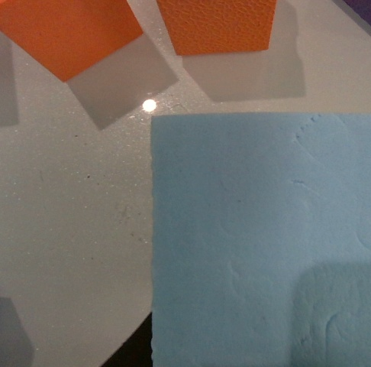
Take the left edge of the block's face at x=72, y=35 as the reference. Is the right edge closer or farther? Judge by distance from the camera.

farther

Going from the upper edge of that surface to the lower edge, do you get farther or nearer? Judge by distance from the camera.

farther

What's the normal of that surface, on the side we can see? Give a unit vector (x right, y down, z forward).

x=0.56, y=0.81, z=-0.18

